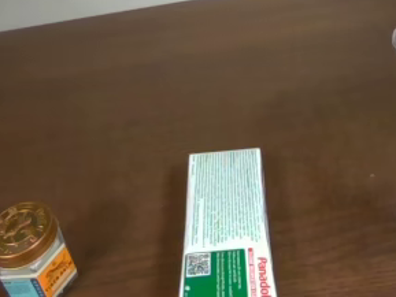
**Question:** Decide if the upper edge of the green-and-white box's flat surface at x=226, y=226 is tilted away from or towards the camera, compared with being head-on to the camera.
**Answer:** Away

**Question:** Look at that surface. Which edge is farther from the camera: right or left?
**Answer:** Left

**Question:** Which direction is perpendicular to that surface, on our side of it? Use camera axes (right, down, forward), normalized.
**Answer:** x=-0.19, y=-0.75, z=-0.63

